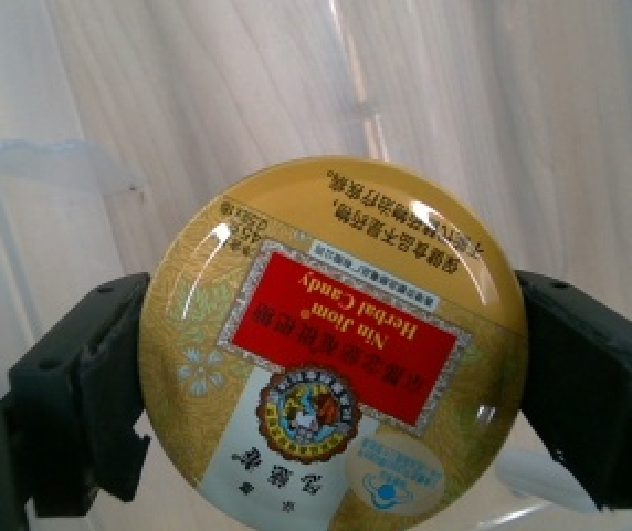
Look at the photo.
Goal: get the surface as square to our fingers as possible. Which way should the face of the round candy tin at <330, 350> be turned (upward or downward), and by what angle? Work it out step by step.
Normal (right, down, forward): (0.06, 0.07, -1.00)
Fingers: (-0.06, -0.29, 0.95)
Result: Turn it 13° down
